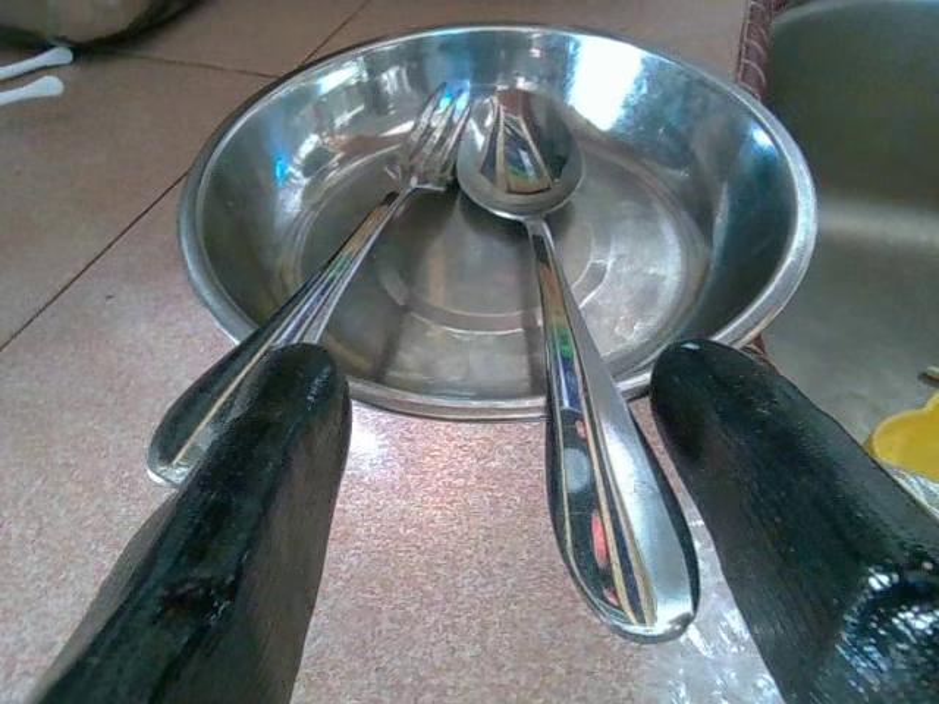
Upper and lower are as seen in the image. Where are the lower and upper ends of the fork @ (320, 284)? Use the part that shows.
(147, 475) and (482, 107)
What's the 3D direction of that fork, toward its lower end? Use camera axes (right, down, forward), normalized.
(-0.28, 0.60, -0.74)
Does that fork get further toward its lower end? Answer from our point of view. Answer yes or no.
no
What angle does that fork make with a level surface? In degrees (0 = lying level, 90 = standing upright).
15 degrees
